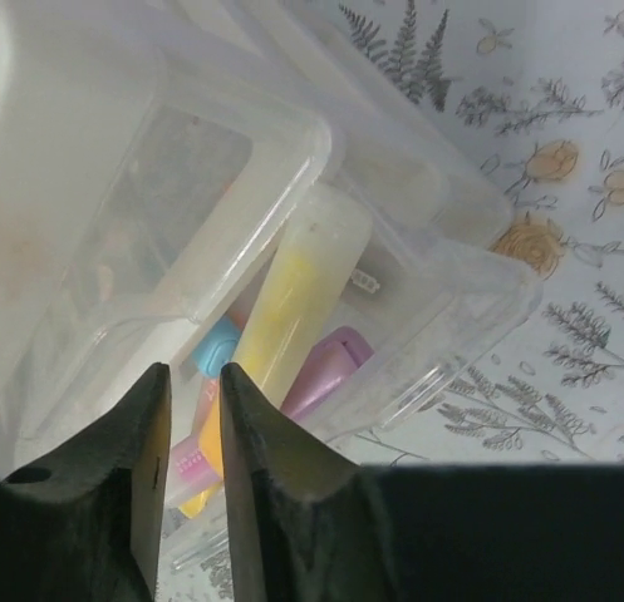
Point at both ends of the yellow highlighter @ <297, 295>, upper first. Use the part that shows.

<345, 192> and <251, 394>

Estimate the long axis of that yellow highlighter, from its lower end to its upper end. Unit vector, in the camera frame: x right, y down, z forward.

x=0.38, y=-0.80, z=-0.47

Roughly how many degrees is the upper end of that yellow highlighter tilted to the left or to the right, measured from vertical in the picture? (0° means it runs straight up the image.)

25 degrees to the right.

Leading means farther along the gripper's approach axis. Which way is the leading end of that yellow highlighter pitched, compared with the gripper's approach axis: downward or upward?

Upward.

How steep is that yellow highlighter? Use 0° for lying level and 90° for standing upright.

10 degrees.

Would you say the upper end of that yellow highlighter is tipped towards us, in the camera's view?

Yes.

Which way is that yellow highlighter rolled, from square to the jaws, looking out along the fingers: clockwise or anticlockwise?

Clockwise.

